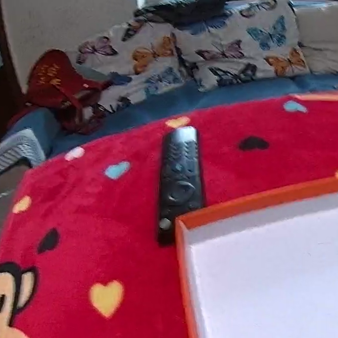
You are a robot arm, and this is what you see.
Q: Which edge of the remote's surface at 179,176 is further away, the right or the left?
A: Left.
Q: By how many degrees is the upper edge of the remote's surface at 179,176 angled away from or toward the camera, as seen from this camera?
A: 54° away.
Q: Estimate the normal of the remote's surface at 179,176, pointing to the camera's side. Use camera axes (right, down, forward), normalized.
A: (-0.25, -0.80, -0.55)
